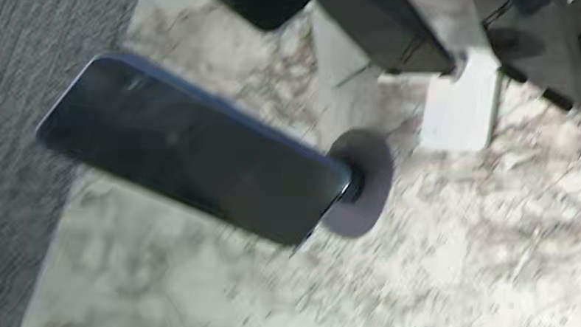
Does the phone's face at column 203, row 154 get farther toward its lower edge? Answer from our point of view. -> Yes.
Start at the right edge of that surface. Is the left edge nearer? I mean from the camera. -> No.
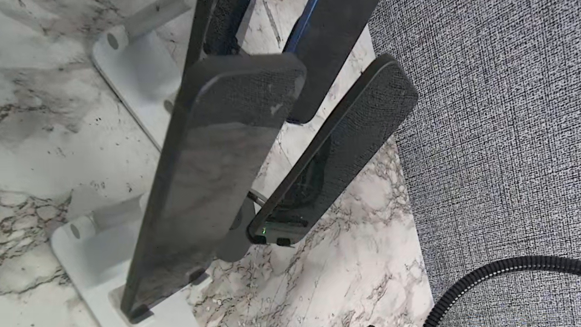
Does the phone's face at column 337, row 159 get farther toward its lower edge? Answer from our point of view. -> Yes.
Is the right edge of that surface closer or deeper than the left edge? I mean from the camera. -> Deeper.
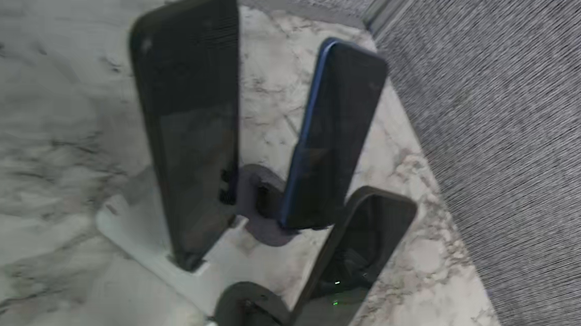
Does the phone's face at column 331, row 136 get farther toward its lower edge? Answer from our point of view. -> Yes.
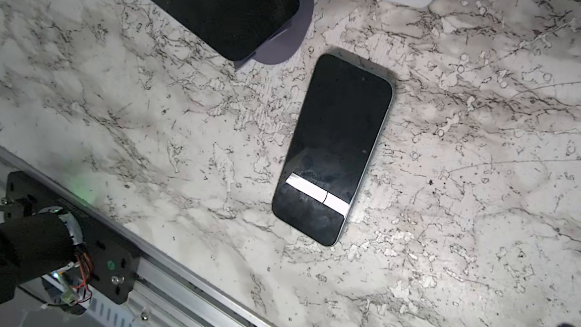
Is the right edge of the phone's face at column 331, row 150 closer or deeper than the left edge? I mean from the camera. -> Closer.
